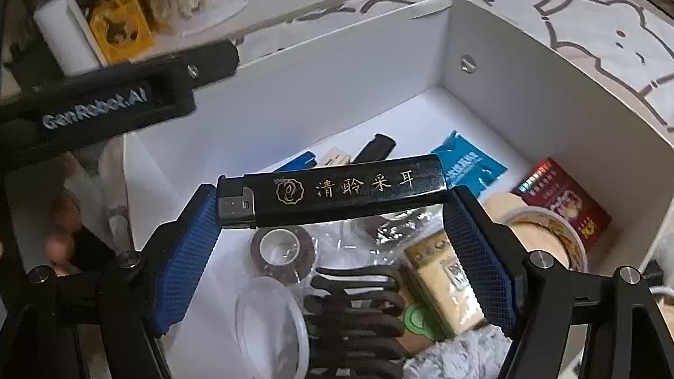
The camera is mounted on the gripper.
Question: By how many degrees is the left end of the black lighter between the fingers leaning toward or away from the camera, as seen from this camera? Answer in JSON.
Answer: {"direction": "toward", "degrees": 5}

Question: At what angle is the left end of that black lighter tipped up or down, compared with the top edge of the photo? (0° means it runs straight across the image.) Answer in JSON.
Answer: {"direction": "down", "degrees": 8}

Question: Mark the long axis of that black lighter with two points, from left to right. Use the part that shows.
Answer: (216, 206) and (444, 175)

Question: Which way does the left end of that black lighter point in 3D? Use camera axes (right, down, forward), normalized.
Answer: x=-0.99, y=0.14, z=-0.10

